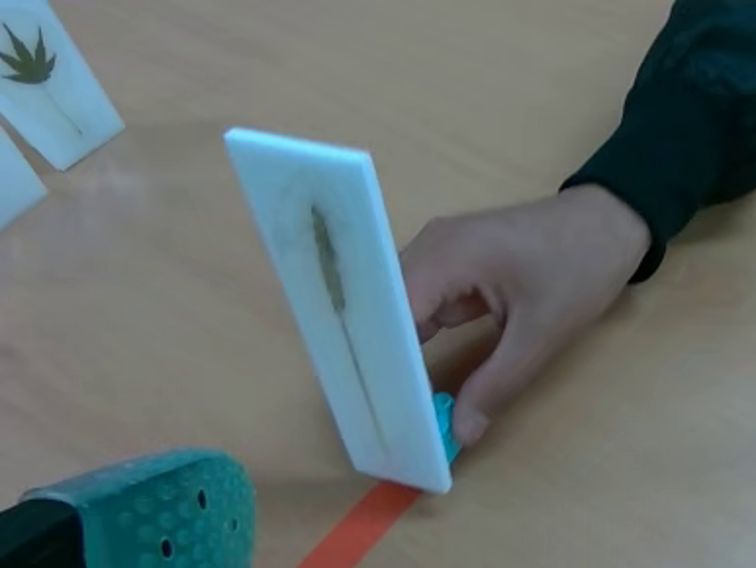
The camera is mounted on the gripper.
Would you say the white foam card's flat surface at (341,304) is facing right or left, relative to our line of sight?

Left.

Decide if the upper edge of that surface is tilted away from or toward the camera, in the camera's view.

Toward.

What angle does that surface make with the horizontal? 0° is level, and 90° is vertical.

78 deg.

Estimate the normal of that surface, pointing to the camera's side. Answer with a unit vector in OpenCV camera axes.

(-0.50, 0.53, -0.68)

